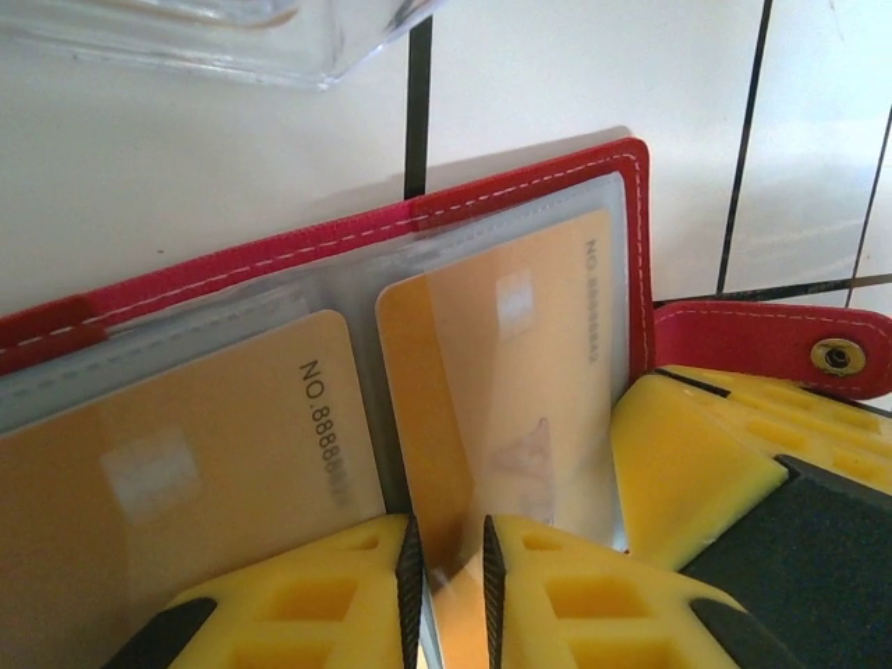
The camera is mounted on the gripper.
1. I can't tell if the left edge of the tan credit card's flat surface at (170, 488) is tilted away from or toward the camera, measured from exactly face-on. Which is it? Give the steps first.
Normal (right, down, forward): x=0.58, y=0.21, z=-0.79
Result: Toward
